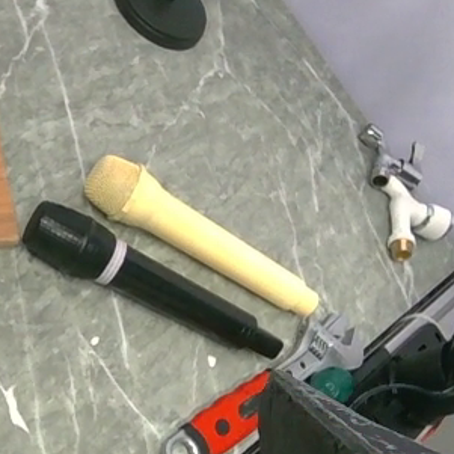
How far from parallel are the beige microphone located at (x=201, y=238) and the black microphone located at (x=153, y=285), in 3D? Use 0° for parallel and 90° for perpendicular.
2 degrees
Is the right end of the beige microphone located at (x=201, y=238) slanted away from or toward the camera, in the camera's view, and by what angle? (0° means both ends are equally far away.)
27 degrees away
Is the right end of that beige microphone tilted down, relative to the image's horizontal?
yes
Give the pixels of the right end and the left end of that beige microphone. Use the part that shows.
(x=314, y=310) and (x=92, y=168)
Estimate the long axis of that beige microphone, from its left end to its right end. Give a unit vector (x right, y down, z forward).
[0.74, 0.49, 0.46]
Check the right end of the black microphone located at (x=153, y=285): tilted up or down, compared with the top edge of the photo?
down
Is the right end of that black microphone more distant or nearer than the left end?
more distant
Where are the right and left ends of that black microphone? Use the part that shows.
(x=279, y=353) and (x=29, y=220)
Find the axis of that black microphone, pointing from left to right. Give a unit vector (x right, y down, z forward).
[0.75, 0.46, 0.48]
